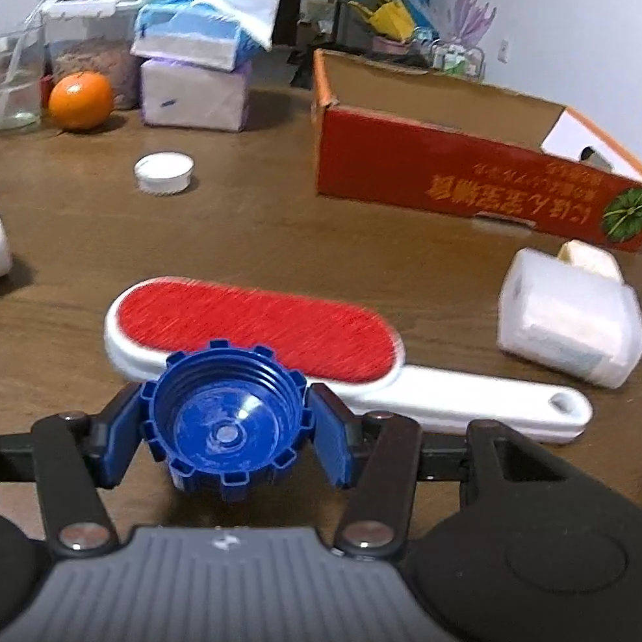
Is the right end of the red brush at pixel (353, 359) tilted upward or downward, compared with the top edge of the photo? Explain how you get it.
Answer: Ends: right (587, 430); left (116, 280)
Result: downward
